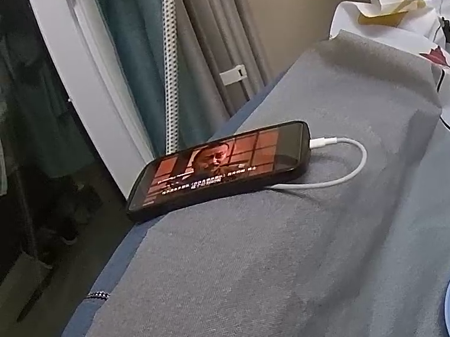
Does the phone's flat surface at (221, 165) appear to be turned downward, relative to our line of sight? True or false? False
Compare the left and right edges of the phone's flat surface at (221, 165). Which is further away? Left
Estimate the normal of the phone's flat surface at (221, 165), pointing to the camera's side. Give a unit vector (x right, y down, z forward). x=-0.34, y=-0.79, z=-0.51
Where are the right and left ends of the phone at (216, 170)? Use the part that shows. (311, 146) and (124, 200)
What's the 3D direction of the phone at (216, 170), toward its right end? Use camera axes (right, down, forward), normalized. x=0.93, y=-0.22, z=-0.28
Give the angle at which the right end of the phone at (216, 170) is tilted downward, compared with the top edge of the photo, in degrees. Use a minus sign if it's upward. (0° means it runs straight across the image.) -16
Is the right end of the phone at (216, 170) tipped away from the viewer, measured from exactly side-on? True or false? False
